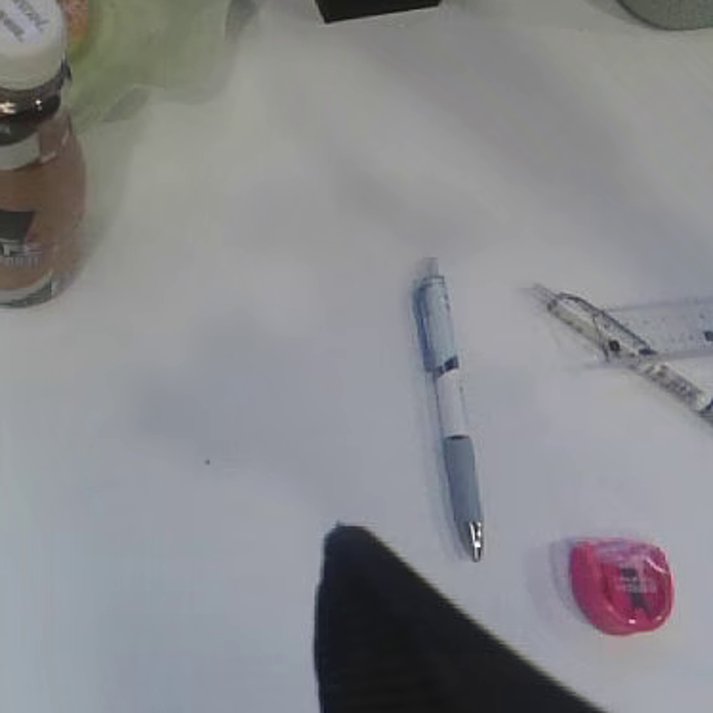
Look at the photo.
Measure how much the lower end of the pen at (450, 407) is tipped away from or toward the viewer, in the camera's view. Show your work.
Ends: lower (477, 559); upper (424, 261)
Axis, upper to lower (right, down, forward): x=0.12, y=0.92, z=-0.37
Result: 18° toward
